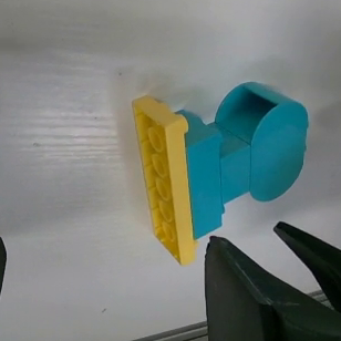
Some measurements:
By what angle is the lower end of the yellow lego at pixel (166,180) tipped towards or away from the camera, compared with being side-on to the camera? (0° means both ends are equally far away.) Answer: 37 degrees away from the camera
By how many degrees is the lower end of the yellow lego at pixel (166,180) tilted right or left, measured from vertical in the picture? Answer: 8 degrees right
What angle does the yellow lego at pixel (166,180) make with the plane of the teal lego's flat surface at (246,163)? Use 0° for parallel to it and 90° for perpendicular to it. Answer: 2 degrees
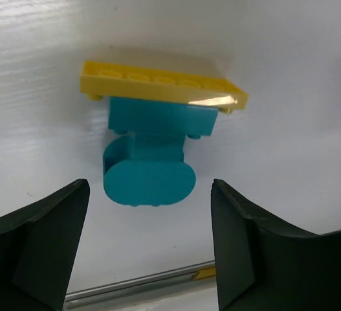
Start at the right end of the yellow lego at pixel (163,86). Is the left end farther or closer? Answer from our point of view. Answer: closer
